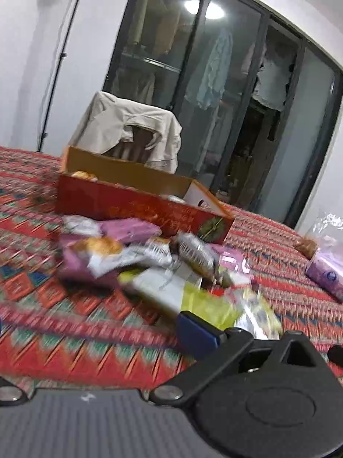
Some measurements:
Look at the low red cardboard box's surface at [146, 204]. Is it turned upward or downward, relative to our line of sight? down
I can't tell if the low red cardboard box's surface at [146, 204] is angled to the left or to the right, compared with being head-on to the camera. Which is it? right
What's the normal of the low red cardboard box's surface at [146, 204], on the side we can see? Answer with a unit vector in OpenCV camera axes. x=0.26, y=0.52, z=-0.81
